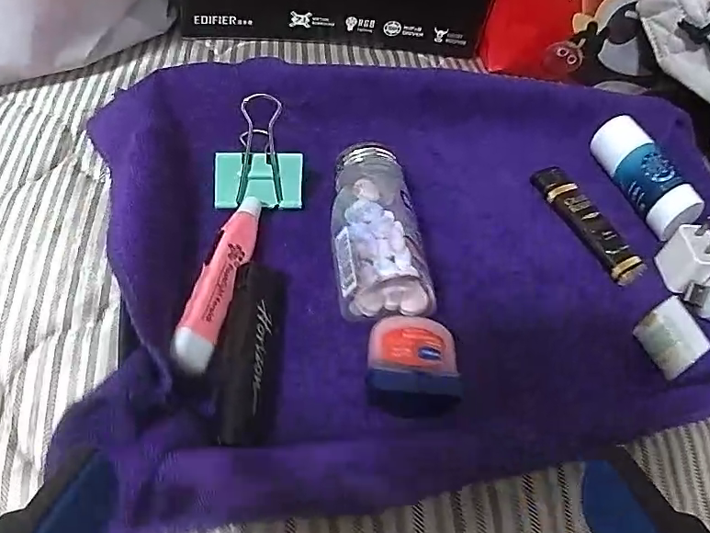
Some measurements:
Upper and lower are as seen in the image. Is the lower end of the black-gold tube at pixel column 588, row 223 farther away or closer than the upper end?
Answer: closer
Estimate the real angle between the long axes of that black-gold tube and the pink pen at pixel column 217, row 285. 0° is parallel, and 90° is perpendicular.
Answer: 43 degrees
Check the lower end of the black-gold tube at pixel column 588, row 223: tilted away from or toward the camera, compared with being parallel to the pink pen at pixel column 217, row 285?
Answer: away
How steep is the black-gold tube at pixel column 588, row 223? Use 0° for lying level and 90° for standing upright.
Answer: 1 degree
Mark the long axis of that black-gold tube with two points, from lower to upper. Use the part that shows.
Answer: column 635, row 279 and column 538, row 169
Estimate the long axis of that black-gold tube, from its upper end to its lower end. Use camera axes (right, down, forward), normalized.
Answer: [0.51, 0.74, -0.45]
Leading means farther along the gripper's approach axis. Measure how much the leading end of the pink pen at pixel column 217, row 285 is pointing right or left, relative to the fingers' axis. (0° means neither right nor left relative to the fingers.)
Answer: right by 15 degrees
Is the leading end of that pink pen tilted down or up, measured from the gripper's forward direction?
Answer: up
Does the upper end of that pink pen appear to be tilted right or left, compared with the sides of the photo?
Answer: right
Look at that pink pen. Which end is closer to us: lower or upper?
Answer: lower
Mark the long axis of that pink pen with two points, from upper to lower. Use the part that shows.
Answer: column 254, row 199 and column 181, row 371
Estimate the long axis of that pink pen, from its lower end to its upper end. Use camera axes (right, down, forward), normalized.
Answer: [0.20, -0.76, 0.62]
